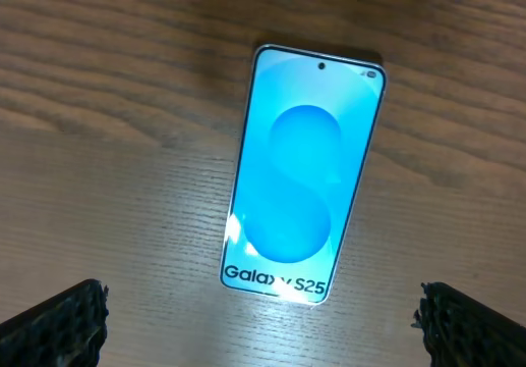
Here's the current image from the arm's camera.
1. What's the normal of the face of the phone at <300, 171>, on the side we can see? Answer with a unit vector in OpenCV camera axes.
(-0.03, 0.30, -0.95)
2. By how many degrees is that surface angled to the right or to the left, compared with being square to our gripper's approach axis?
2° left.
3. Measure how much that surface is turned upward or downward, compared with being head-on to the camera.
15° down.
